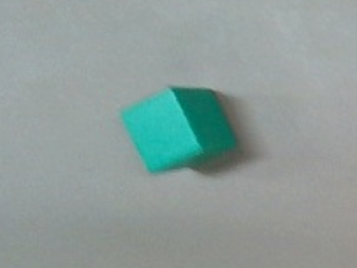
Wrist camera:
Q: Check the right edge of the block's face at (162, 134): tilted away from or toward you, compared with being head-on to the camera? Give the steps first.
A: Normal (right, down, forward): [-0.56, 0.01, -0.83]
Result: toward
